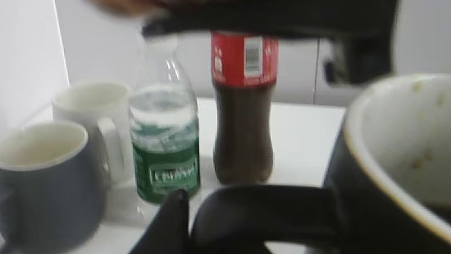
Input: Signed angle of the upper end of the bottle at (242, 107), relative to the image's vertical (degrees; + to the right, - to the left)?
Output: -1
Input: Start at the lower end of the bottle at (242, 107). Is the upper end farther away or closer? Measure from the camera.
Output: closer
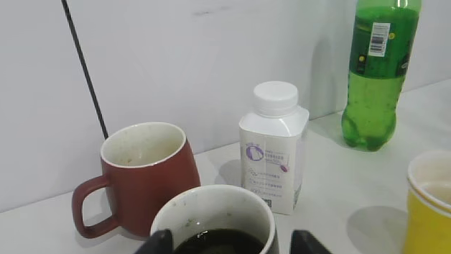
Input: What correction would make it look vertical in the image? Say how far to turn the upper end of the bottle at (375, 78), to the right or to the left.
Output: turn it left by 9 degrees
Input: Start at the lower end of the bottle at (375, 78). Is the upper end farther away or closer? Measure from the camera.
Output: closer
